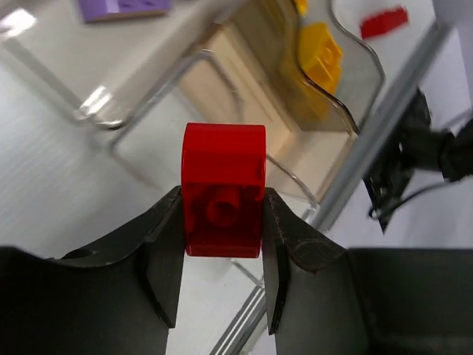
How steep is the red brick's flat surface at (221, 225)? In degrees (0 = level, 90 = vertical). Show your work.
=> Normal (right, down, forward): [0.03, 0.38, -0.92]
Up: [0.63, 0.15, -0.76]
Result: 39°
